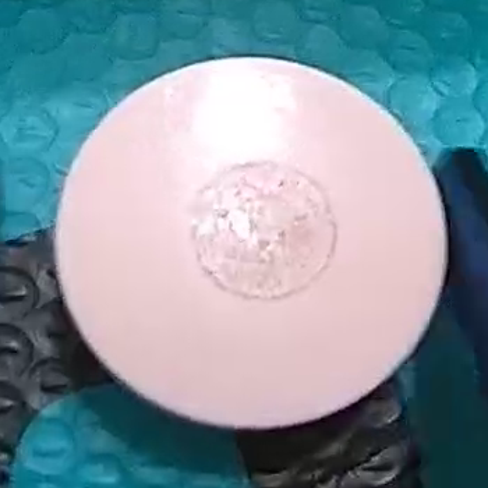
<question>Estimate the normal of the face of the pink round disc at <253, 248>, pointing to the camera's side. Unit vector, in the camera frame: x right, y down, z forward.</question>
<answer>(0.07, -0.16, -0.99)</answer>
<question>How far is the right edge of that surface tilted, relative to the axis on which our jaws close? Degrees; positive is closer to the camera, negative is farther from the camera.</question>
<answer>0</answer>
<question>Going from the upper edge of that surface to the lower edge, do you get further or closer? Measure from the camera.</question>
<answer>closer</answer>
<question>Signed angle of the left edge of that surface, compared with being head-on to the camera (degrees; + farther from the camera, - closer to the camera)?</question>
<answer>-4</answer>
